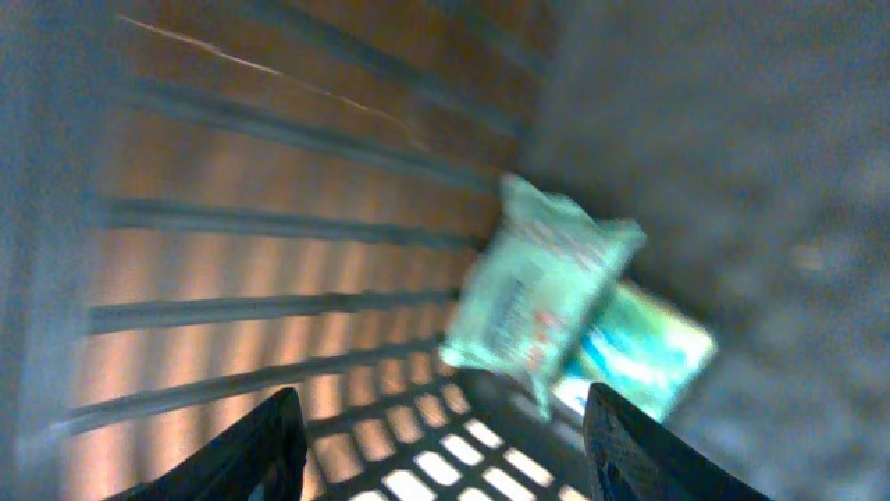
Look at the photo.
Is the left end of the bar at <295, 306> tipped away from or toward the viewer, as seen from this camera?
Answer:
toward
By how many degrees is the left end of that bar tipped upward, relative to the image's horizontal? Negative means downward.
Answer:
-4
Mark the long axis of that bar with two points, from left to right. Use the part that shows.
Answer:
<89, 319> and <458, 295>
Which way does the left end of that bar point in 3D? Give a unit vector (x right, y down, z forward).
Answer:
x=-0.64, y=-0.04, z=-0.77
